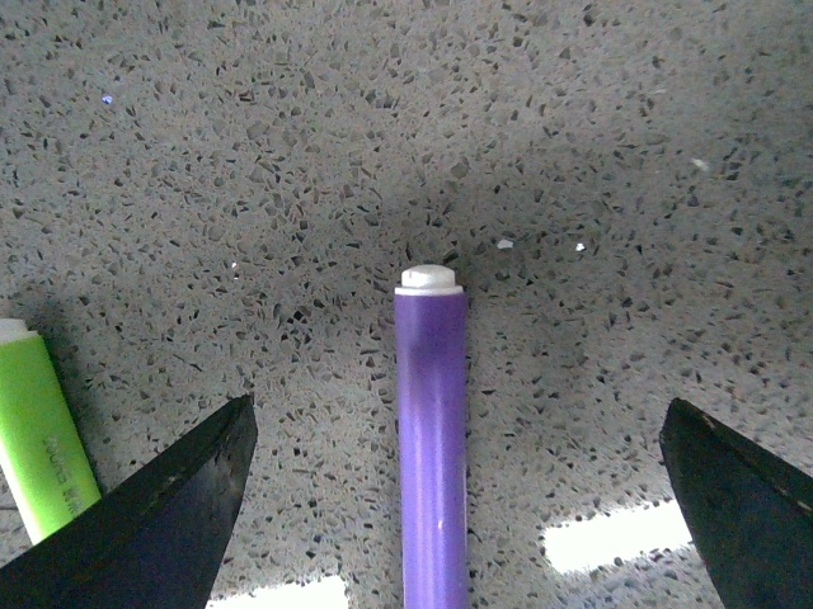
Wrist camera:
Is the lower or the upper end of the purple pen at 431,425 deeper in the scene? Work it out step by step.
Ends: upper 430,265; lower 433,608
Axis, lower to upper (right, down, forward): x=-0.02, y=-0.99, z=-0.17
Result: Lower.
